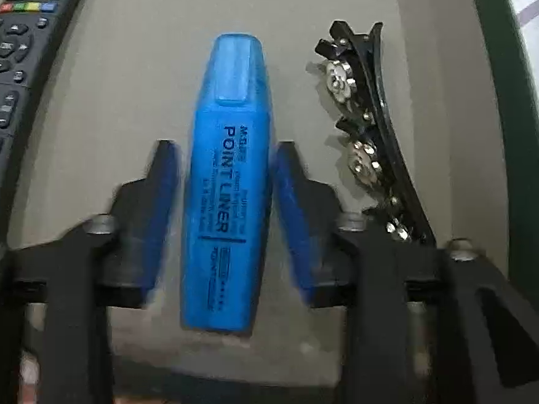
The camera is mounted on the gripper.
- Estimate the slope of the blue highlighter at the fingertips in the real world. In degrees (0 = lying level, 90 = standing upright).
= 4 deg
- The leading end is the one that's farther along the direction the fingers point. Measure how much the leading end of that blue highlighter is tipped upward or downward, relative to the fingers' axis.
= 49 deg upward
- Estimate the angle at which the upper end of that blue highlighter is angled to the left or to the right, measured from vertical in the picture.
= 5 deg to the right
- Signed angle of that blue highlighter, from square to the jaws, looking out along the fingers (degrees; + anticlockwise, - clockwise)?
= -6
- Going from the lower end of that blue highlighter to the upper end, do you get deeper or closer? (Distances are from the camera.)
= deeper
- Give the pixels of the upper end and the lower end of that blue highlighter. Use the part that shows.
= 240,33 and 215,334
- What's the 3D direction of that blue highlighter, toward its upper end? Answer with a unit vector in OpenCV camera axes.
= [0.05, -1.00, 0.08]
